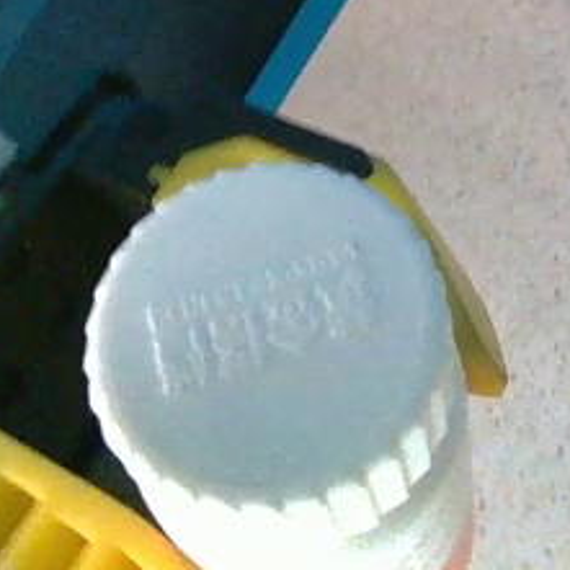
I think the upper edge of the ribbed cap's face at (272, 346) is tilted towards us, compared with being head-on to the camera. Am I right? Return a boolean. false
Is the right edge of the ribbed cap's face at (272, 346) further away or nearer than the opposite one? nearer
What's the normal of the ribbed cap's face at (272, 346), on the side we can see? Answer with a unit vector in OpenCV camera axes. x=-0.15, y=-0.37, z=-0.92
